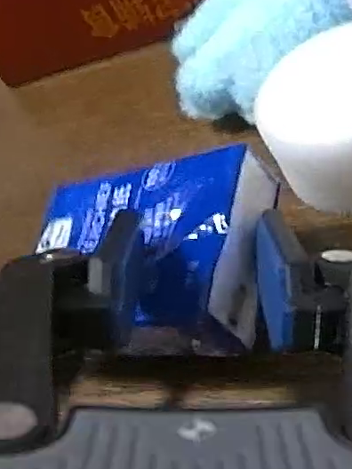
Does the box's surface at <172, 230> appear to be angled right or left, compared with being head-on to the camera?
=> left
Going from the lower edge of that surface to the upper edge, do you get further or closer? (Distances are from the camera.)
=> further
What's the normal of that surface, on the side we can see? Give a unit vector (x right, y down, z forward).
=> x=-0.51, y=-0.52, z=-0.68
